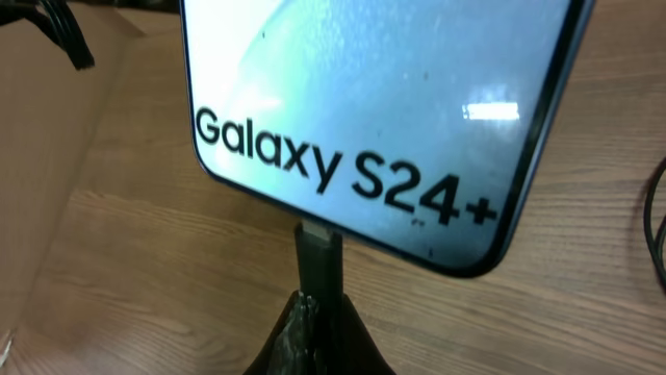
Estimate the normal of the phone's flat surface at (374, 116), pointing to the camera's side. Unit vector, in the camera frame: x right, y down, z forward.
x=-0.49, y=0.28, z=-0.83
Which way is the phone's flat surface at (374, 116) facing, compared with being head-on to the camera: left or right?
left
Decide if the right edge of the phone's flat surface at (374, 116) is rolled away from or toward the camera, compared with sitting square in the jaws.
toward
